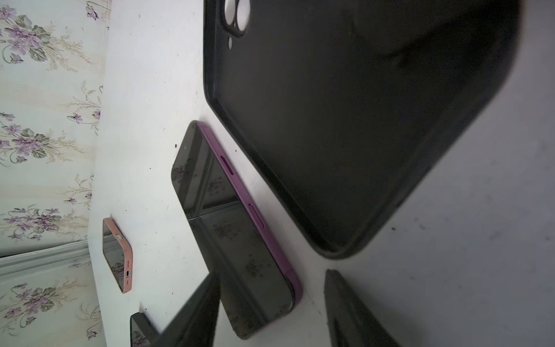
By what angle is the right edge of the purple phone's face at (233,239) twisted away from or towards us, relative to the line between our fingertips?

towards by 39 degrees

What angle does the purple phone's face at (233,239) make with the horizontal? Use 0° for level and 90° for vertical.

1 degree

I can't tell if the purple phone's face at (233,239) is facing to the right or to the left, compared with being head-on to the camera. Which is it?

left

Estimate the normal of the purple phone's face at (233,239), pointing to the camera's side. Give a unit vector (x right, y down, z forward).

[-0.61, 0.01, -0.79]

